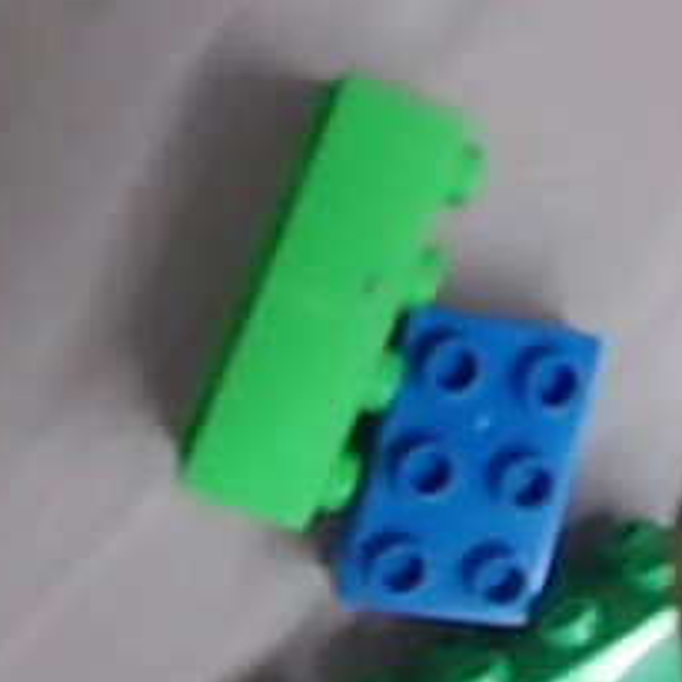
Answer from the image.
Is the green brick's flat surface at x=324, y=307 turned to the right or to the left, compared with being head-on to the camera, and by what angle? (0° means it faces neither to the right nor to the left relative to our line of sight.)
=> right by 7 deg
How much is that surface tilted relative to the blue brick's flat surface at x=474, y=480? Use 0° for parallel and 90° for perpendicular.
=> 0 deg
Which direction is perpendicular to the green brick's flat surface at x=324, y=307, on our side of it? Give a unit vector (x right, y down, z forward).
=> x=0.13, y=0.14, z=-0.98
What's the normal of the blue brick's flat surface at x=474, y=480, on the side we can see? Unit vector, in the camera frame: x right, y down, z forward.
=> x=0.13, y=0.14, z=-0.98
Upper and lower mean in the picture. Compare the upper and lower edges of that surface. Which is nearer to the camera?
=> upper
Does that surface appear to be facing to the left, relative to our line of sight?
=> no
